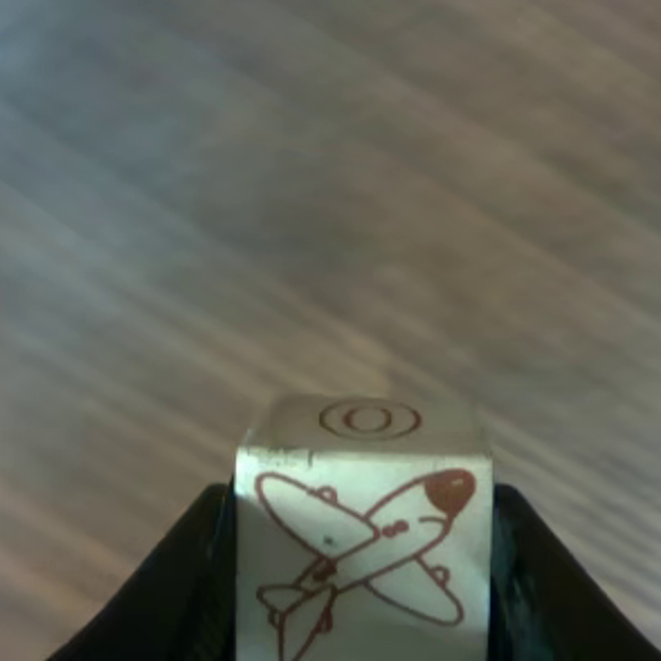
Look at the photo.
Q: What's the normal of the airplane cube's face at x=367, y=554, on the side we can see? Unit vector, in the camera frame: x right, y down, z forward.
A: (-0.09, 0.16, -0.98)
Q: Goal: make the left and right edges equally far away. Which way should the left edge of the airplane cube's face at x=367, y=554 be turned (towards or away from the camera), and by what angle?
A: turn it 3 deg towards the camera
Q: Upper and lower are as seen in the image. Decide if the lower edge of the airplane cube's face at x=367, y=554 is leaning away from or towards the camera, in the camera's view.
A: away
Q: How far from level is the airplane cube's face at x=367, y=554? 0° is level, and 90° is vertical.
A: 23 deg
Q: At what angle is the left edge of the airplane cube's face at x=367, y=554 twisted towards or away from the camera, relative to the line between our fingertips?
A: 2 deg away
